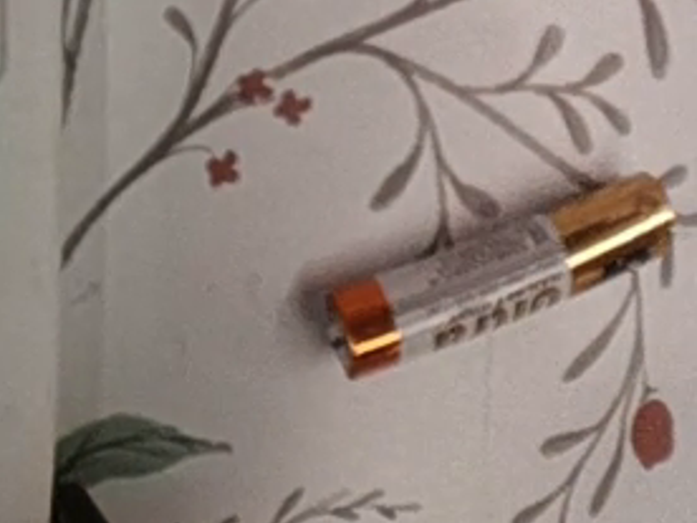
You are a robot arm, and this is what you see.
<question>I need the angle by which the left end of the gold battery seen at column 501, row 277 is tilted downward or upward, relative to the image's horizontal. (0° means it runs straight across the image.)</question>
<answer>23 deg down</answer>
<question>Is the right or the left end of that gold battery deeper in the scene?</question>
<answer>right</answer>
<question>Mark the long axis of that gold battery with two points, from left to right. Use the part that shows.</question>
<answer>column 331, row 341 and column 669, row 200</answer>
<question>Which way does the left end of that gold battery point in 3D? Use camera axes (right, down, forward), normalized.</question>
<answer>[-0.93, 0.30, -0.19]</answer>
